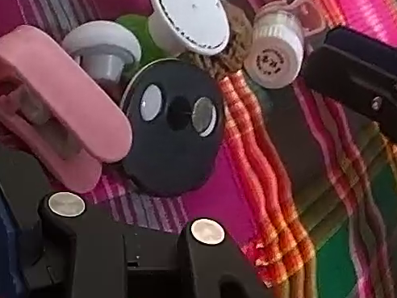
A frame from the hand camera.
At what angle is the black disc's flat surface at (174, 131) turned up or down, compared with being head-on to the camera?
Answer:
Down by 2°
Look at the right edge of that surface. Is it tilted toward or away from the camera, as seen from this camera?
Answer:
Away
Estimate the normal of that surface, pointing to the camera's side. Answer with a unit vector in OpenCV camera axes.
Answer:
(0.72, 0.05, -0.69)
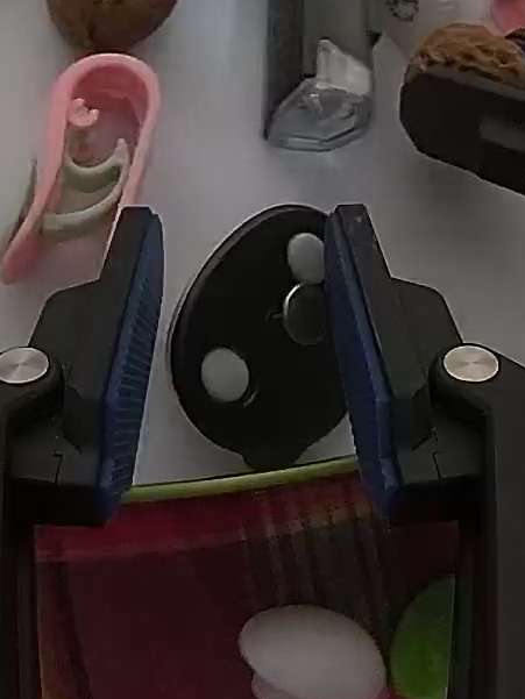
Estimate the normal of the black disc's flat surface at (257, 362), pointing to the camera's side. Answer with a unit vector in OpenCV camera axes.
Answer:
(0.26, 0.38, -0.89)
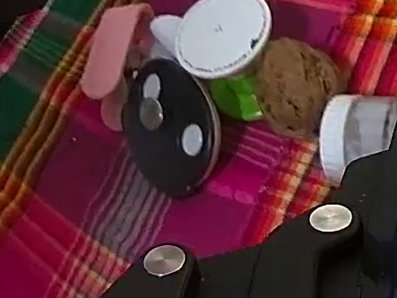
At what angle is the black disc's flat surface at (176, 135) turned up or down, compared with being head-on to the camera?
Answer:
Up by 4°
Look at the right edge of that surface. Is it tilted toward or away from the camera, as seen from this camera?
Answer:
Toward
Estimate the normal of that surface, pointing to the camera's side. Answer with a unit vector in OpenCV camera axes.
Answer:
(-0.68, -0.02, -0.74)
